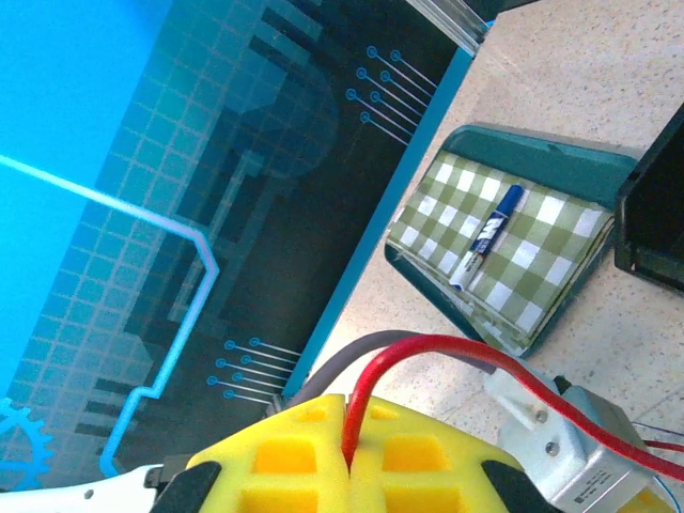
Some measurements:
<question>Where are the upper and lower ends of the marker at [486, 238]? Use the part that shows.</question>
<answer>[519, 185] and [455, 288]</answer>
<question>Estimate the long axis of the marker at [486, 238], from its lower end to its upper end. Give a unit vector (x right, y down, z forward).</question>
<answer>[0.49, -0.86, -0.14]</answer>
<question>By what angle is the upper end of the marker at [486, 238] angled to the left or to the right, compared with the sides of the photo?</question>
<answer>32° right</answer>
